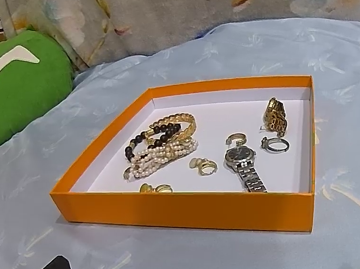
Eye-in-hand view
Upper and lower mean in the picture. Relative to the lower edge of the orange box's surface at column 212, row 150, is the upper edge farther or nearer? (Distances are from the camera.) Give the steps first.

Normal (right, down, forward): (-0.25, -0.85, -0.46)
Result: farther

